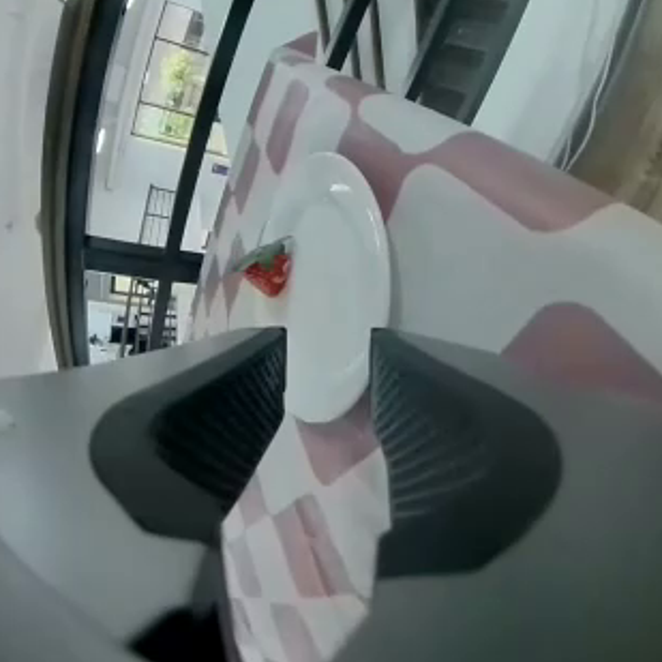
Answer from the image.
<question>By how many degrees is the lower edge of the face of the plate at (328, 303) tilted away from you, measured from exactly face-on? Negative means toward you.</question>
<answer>0</answer>
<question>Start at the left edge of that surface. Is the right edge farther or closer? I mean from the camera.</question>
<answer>Closer</answer>
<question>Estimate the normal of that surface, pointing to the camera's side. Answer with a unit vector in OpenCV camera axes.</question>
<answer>[-0.86, 0.05, -0.51]</answer>
